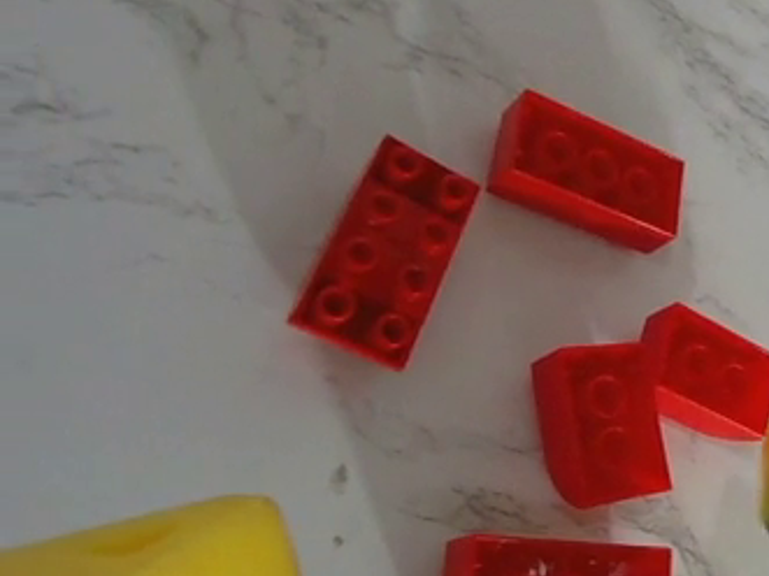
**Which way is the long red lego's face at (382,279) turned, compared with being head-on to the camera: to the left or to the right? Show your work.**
Normal (right, down, forward): [0.31, -0.24, -0.92]
Result: to the right

